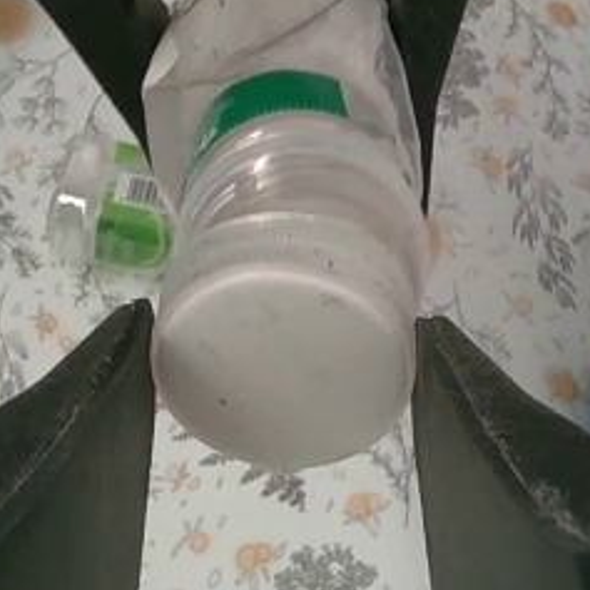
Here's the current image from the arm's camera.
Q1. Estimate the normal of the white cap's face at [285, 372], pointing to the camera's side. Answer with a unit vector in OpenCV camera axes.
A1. (-0.02, 0.54, -0.84)

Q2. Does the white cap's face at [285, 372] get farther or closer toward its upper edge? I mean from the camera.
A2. Closer.

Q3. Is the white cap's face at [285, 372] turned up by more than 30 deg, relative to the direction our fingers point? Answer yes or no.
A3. No.

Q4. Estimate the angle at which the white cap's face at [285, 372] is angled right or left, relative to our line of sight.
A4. Left by 2 deg.

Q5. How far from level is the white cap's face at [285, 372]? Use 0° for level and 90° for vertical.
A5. 57 deg.

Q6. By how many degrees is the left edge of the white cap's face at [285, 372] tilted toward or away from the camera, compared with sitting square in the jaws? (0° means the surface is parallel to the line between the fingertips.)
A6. Away by 1 deg.

